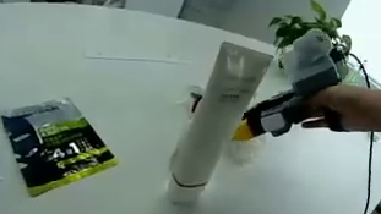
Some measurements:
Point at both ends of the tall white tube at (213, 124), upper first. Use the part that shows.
(251, 45) and (175, 202)
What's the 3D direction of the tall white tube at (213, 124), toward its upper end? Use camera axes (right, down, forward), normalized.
(0.34, -0.83, -0.43)
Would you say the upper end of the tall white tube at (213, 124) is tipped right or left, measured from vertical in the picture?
right
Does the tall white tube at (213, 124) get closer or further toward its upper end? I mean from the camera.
closer
